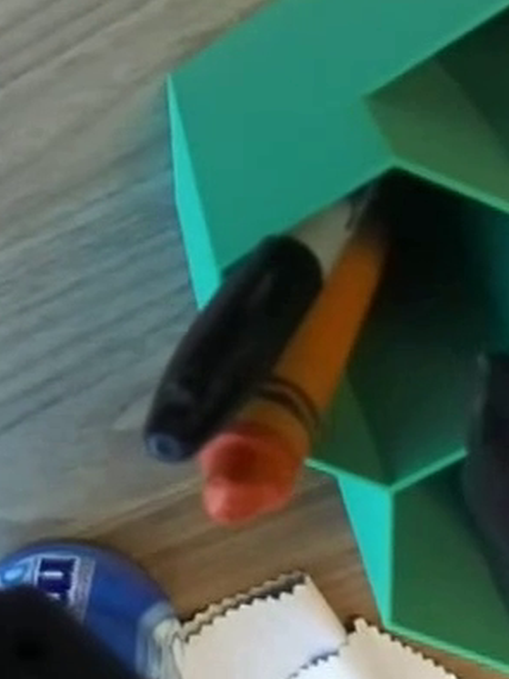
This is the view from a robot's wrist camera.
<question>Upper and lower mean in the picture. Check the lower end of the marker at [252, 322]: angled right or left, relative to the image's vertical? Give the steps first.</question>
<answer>Ends: lower [150, 454]; upper [356, 185]
Result: left</answer>
